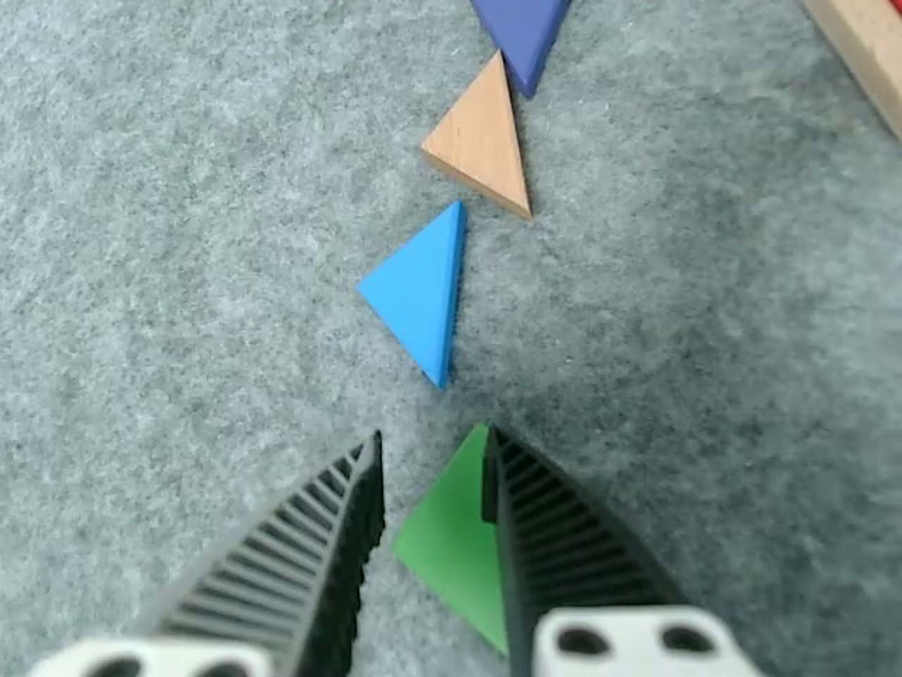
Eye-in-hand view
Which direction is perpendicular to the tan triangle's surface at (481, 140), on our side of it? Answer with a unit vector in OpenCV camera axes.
[-0.32, -0.19, -0.93]
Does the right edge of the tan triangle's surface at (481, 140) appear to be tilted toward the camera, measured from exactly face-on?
yes
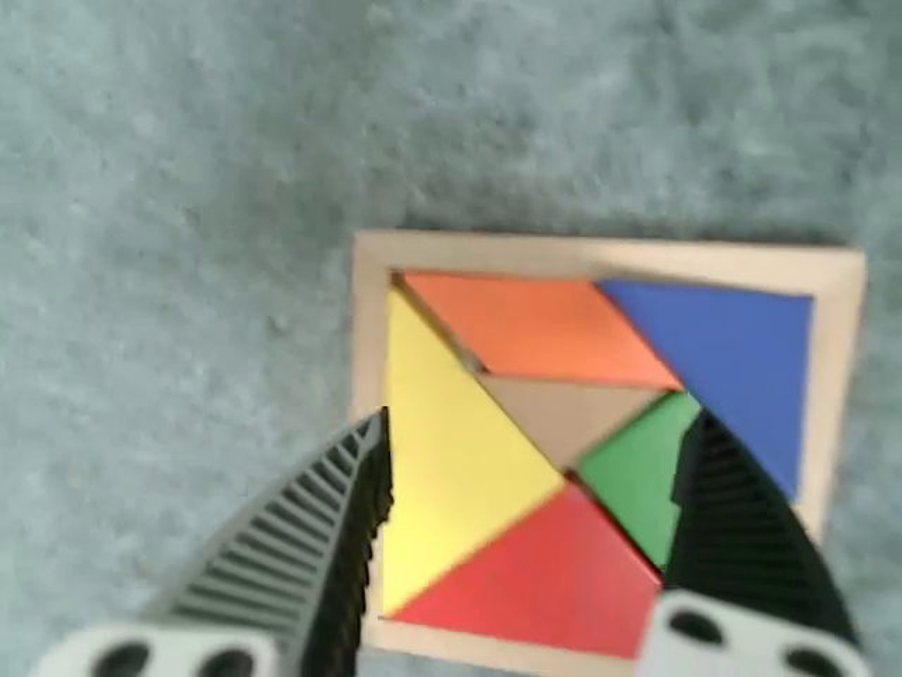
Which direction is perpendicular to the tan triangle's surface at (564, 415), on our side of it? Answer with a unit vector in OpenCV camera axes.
[-0.21, 0.17, -0.96]
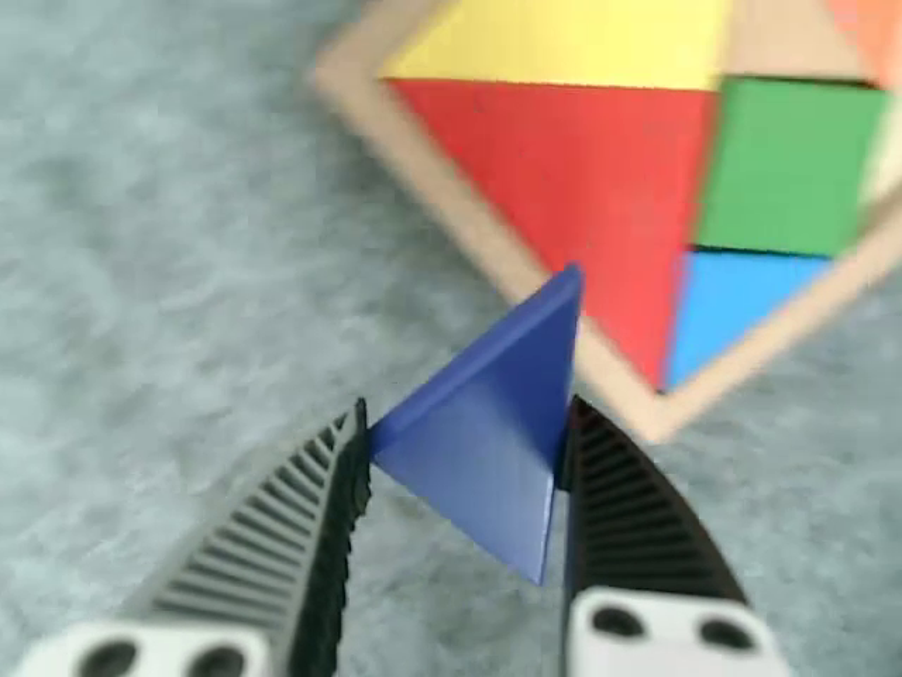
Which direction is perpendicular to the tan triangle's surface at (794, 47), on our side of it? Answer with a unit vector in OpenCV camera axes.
[0.01, 0.29, -0.96]
